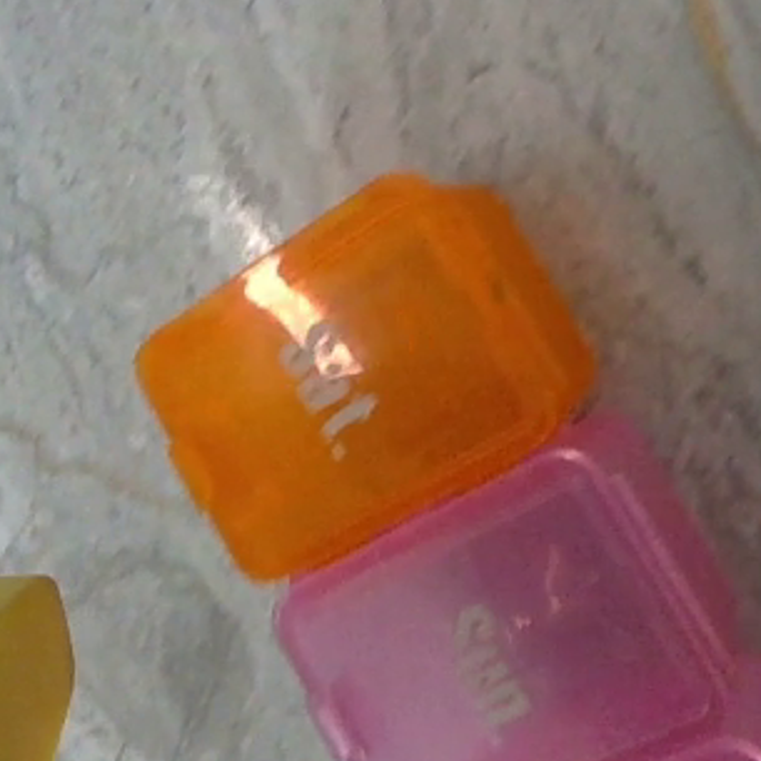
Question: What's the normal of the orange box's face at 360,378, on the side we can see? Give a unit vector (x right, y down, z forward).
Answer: [-0.37, 0.22, -0.90]

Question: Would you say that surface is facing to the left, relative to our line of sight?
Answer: yes

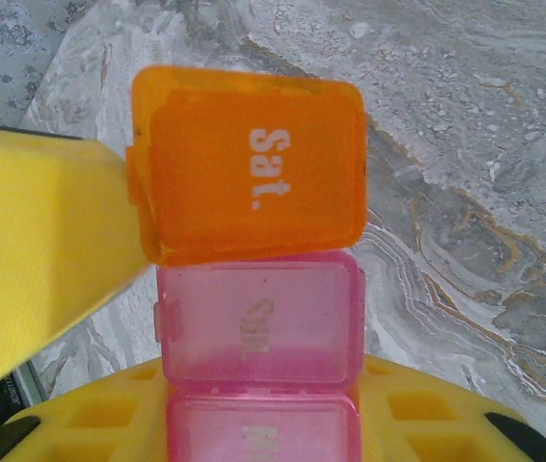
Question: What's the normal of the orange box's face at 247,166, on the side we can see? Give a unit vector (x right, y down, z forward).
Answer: [0.10, 0.09, -0.99]

